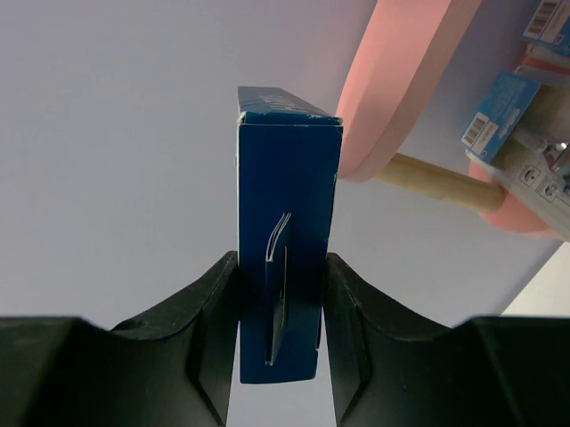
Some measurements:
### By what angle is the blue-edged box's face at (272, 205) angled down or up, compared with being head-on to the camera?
Down by 20 degrees.

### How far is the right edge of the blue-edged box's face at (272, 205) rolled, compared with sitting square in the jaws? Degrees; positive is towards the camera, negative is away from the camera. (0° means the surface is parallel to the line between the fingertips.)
-4

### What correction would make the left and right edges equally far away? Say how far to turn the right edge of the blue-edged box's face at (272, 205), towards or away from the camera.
Turn it towards the camera by 3 degrees.

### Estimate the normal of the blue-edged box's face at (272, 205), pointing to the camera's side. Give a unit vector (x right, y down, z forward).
x=0.08, y=0.37, z=-0.93

